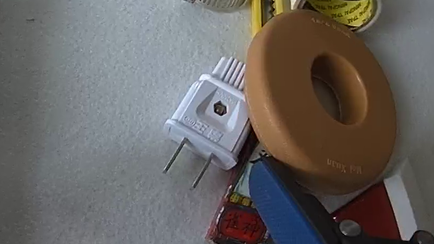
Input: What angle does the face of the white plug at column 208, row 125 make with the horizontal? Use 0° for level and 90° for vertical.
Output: 4°
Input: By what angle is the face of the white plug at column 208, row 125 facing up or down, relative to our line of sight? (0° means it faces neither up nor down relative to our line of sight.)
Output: 18° up
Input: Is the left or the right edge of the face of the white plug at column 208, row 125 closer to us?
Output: left
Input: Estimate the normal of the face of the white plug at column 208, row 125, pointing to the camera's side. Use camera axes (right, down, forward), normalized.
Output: x=0.24, y=-0.31, z=-0.92
